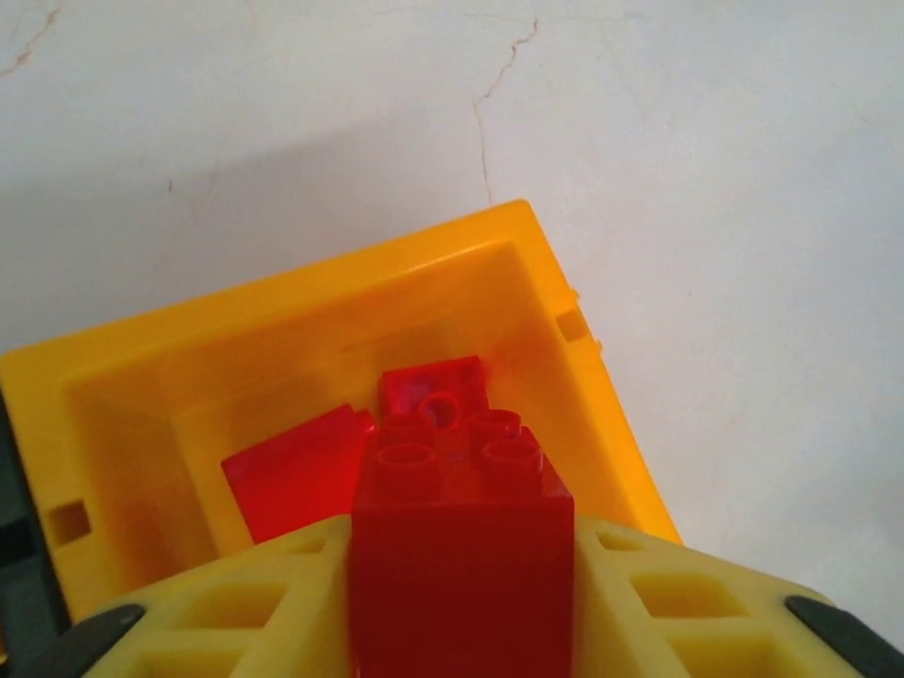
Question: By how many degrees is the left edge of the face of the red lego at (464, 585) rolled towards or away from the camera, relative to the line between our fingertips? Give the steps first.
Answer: Normal (right, down, forward): [0.08, 0.19, -0.98]
Line between the fingertips: [1.00, -0.02, -0.02]
Result: 5 deg towards the camera

